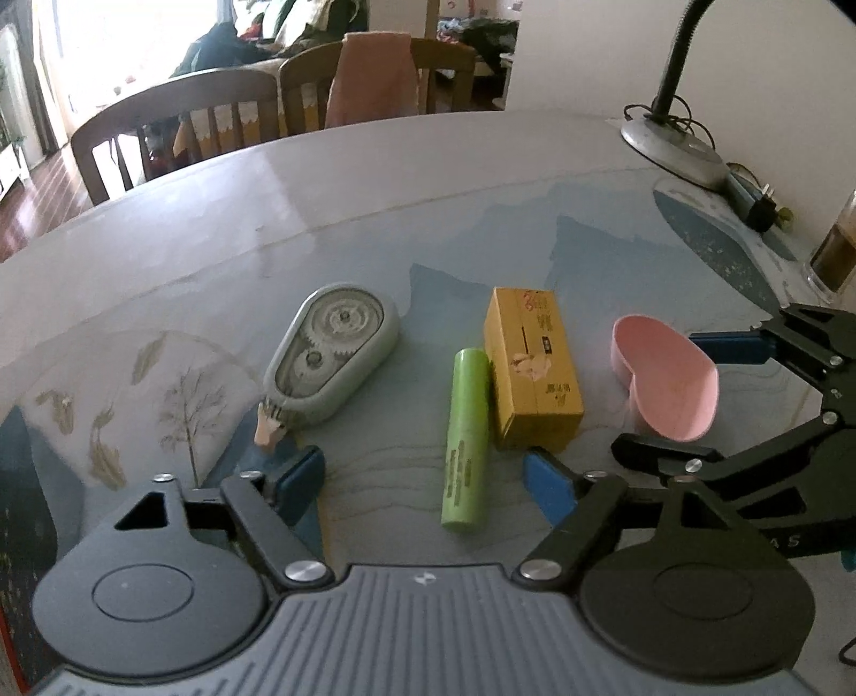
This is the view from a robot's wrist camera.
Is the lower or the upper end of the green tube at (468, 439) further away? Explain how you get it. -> Ends: lower (459, 530); upper (474, 348)
Axis, upper to lower (right, down, forward): x=-0.12, y=0.81, z=-0.57
Result: upper
